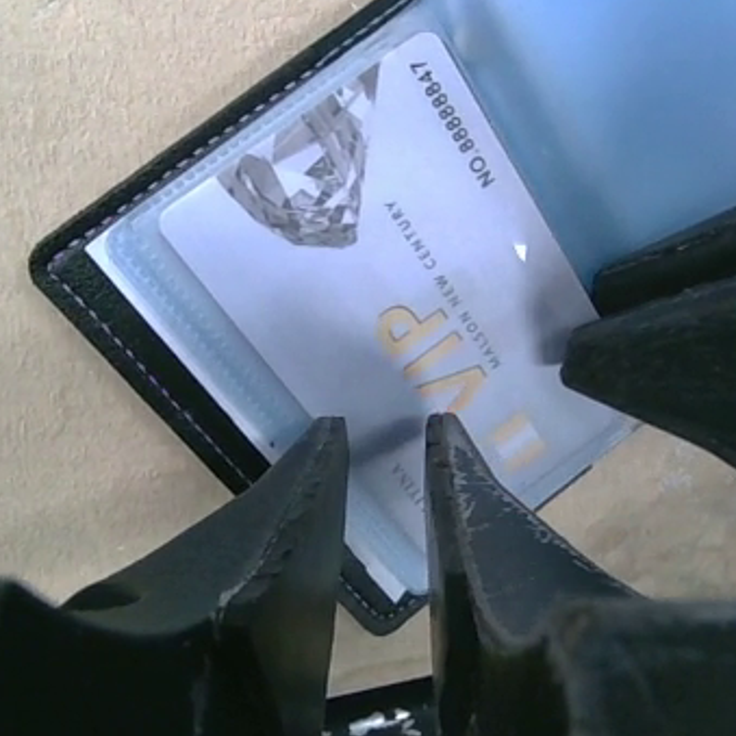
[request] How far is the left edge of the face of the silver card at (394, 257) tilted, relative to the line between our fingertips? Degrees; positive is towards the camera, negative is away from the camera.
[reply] 16
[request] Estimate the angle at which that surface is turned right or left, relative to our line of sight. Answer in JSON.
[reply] {"direction": "right", "degrees": 15}
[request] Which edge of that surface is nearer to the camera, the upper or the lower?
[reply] upper
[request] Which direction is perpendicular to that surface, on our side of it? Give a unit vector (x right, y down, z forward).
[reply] x=0.22, y=0.34, z=-0.91
